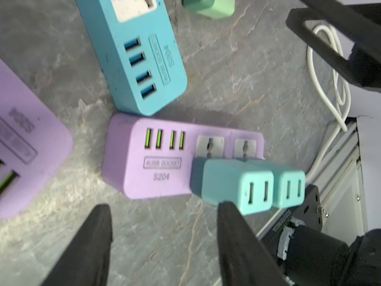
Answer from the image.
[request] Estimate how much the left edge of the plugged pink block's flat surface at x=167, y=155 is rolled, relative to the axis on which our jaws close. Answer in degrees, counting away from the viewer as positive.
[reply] -37
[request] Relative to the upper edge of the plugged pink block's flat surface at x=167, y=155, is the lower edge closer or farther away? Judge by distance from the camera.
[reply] farther away
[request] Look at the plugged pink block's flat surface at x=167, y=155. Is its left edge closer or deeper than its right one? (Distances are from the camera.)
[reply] closer
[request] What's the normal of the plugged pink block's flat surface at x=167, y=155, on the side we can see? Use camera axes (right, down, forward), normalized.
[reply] [0.69, 0.17, -0.70]
